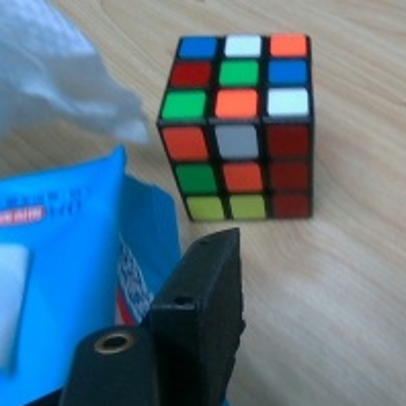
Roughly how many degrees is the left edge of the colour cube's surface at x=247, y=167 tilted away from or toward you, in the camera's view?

5 degrees away

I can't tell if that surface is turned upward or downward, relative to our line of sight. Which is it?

down

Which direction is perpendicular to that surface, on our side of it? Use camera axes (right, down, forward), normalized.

x=-0.12, y=0.75, z=-0.65

